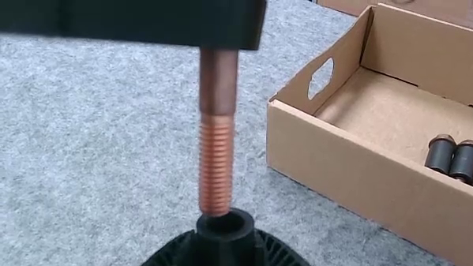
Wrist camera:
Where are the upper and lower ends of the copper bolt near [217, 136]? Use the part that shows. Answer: [219, 49] and [215, 216]
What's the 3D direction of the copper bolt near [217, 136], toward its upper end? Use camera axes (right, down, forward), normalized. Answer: (0.05, -0.94, -0.34)
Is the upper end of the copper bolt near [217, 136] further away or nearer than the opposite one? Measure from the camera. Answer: Nearer
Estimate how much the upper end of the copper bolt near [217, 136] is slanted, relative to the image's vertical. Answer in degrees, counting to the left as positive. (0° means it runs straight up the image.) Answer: -1
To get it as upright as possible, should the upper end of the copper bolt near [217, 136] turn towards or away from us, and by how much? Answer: Turn it 22° towards us
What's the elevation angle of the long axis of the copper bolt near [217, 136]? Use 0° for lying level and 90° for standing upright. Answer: 67°
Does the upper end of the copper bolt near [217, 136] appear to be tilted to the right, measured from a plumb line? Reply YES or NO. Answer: YES
